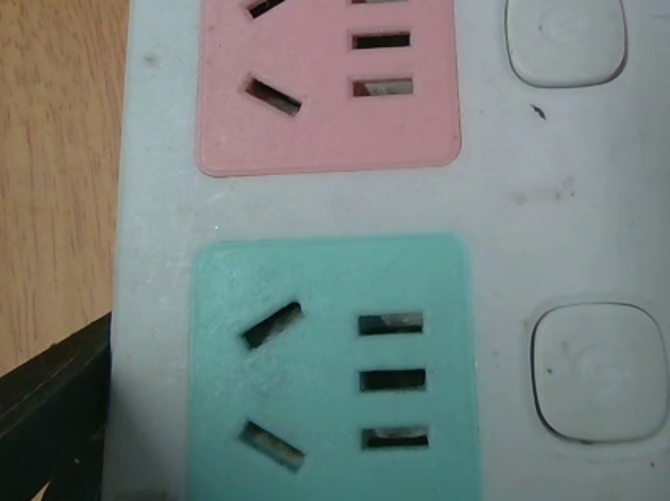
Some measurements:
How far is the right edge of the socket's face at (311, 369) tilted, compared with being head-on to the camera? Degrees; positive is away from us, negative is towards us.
-14
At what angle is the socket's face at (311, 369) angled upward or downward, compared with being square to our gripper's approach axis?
Upward by 37 degrees.
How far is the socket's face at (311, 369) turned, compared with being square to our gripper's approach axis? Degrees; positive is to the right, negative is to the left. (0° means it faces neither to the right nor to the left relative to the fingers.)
-4
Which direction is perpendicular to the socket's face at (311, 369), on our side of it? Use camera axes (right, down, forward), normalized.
x=-0.20, y=0.01, z=-0.98
